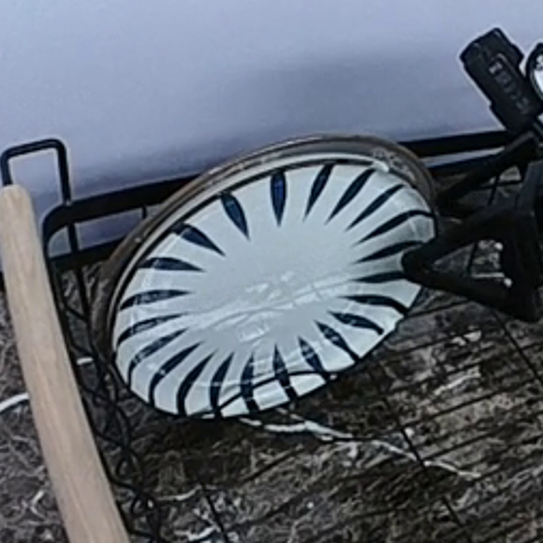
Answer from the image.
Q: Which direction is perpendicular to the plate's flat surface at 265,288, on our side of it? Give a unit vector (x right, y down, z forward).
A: [0.38, 0.68, -0.63]
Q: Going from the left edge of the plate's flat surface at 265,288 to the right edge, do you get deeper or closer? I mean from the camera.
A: deeper
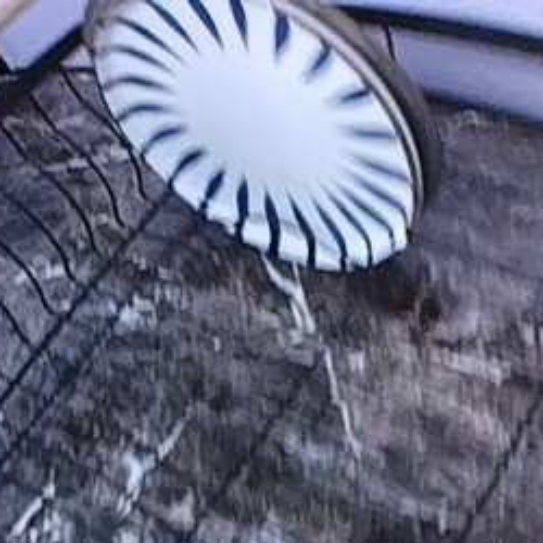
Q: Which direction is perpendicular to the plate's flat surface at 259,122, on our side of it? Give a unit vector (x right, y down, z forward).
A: [-0.53, 0.72, -0.45]
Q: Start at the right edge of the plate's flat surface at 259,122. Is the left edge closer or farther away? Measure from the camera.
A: farther away
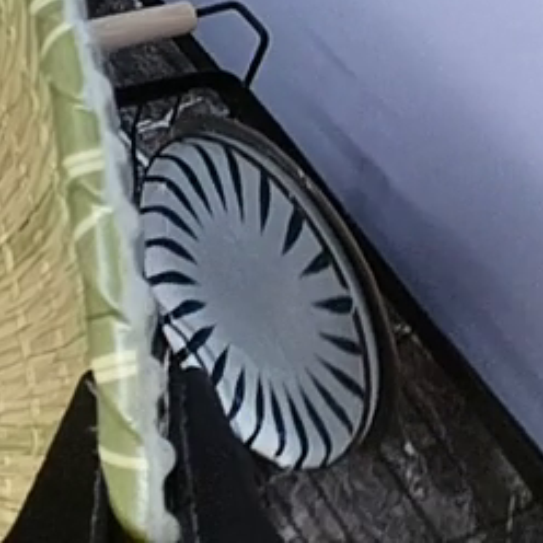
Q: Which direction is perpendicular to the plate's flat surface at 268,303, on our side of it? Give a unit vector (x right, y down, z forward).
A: [-0.77, 0.36, -0.53]
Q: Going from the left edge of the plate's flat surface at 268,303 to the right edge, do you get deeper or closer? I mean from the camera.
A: closer
